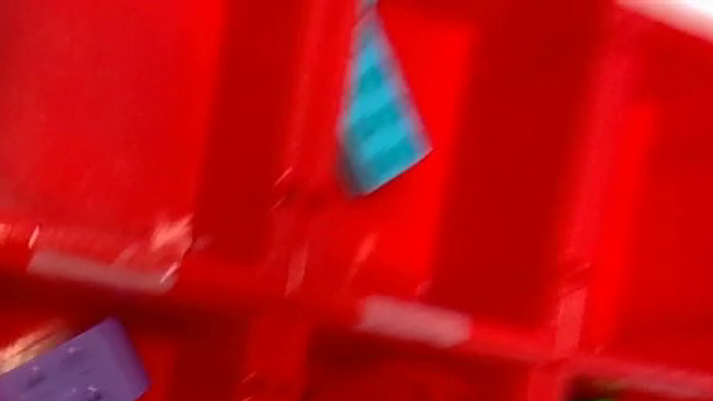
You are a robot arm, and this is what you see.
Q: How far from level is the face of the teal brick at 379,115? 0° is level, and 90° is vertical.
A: 8 degrees
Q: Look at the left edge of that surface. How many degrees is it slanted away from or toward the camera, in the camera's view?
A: toward by 26 degrees
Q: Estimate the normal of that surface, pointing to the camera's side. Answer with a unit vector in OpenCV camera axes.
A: (0.42, -0.03, -0.91)
